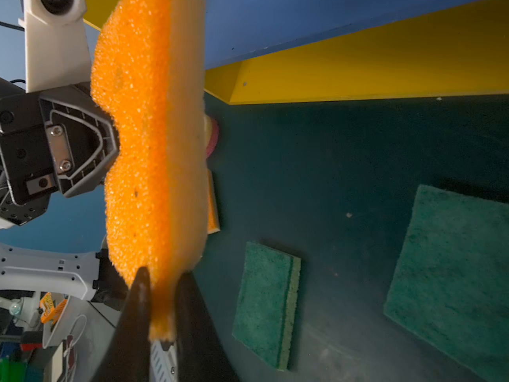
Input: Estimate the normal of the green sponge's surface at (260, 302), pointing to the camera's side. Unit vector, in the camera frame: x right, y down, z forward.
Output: (-0.64, -0.23, -0.73)
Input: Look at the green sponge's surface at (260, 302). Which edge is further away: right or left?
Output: left
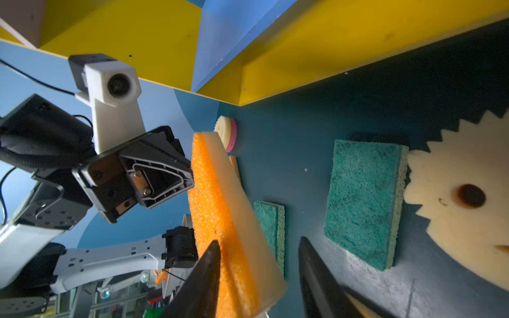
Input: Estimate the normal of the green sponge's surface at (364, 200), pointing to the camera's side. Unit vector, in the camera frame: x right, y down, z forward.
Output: (-0.85, -0.09, -0.51)
